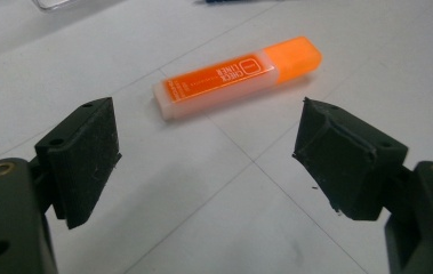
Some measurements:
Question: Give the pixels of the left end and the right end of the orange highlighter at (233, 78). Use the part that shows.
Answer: (158, 104) and (319, 49)

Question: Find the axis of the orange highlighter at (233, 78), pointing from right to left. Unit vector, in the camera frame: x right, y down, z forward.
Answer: [-0.89, 0.35, -0.30]

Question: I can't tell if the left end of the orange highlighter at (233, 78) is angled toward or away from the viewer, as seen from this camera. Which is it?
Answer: toward

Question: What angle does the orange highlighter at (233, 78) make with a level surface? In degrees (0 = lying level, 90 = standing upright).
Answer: 3 degrees

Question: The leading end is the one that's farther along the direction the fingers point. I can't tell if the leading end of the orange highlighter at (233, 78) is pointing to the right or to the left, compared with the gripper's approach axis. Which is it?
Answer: right

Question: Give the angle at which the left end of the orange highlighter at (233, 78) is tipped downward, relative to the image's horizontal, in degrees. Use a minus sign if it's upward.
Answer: 19

